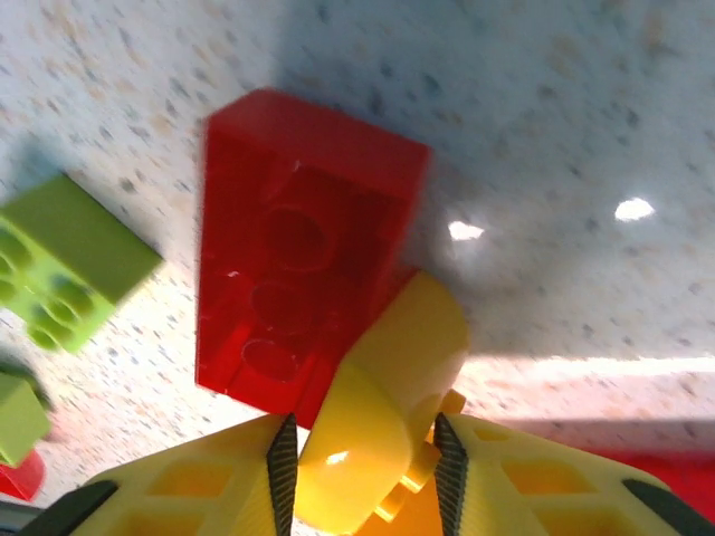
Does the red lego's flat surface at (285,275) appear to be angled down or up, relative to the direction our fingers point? Down.
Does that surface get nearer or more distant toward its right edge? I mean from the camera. Nearer.
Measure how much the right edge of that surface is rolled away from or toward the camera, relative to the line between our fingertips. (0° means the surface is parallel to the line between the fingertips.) 13 deg toward the camera.
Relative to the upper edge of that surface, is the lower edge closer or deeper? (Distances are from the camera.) Deeper.
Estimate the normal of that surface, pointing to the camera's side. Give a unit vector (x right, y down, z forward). (-0.23, 0.56, -0.79)
